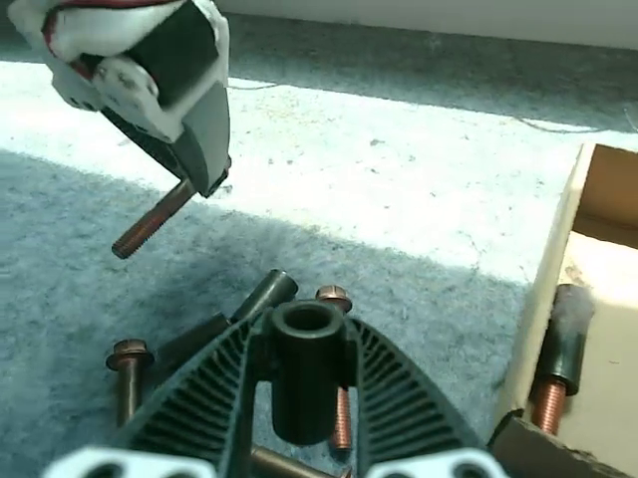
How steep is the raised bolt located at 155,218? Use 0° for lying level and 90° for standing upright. 9 degrees
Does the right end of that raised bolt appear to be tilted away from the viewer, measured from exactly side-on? yes
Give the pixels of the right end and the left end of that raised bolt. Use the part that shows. 191,183 and 116,255
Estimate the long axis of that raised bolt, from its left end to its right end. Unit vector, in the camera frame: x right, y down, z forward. (0.60, -0.72, 0.36)
